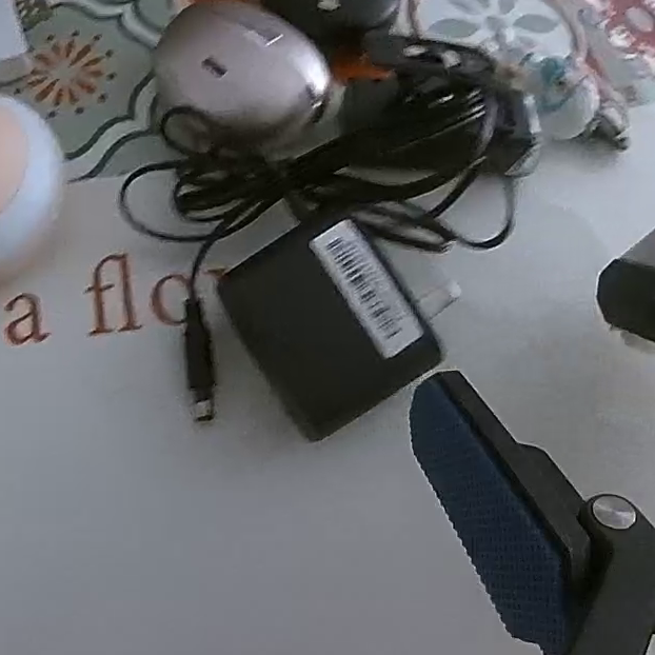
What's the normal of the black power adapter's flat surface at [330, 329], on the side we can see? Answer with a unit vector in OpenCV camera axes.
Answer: (0.14, -0.14, -0.98)
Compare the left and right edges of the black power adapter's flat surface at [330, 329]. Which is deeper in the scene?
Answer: the right edge
